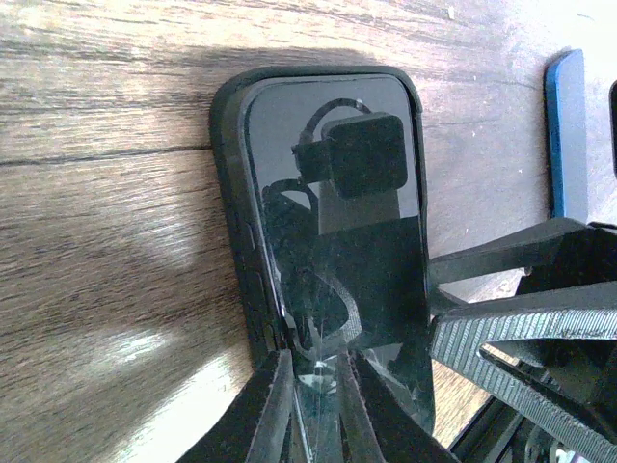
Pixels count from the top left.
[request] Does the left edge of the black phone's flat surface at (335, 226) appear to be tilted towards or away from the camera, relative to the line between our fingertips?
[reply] towards the camera
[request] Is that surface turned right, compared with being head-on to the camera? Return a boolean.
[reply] true
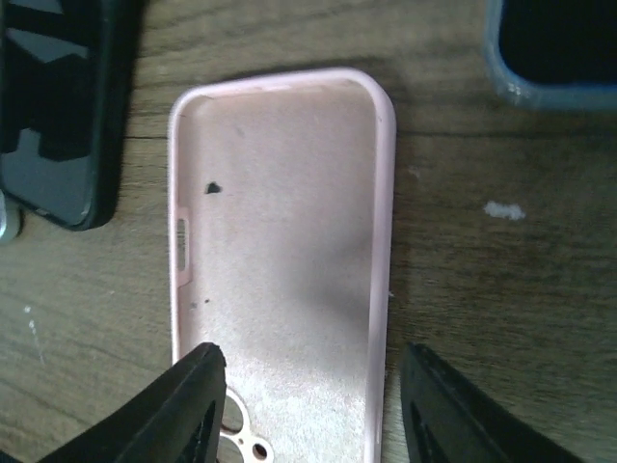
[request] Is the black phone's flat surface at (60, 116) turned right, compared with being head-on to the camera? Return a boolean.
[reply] false
